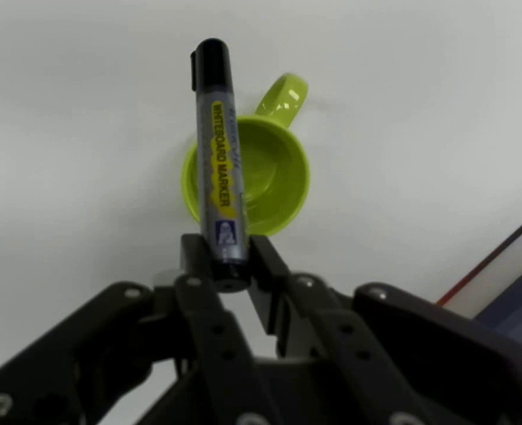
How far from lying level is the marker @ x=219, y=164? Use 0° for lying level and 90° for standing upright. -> 43 degrees
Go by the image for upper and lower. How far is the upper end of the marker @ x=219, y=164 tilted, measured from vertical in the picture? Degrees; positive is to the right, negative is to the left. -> -5
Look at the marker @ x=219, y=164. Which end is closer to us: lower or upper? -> the lower end
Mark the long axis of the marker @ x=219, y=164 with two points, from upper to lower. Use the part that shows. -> x=208, y=39 and x=231, y=282
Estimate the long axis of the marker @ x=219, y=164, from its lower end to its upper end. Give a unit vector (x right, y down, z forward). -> x=-0.12, y=-0.88, z=0.47
